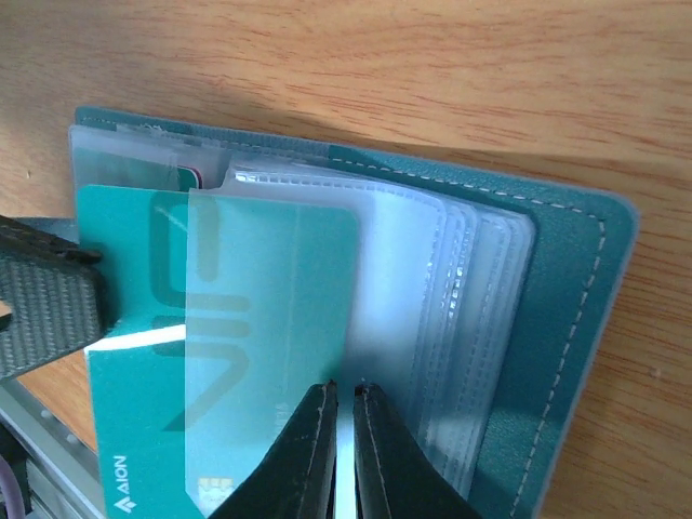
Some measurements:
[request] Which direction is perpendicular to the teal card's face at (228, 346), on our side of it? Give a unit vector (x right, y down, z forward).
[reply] [0.03, 0.24, -0.97]
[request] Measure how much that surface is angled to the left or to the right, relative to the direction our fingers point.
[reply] 2° right
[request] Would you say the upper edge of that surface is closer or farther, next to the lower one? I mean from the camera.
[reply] closer
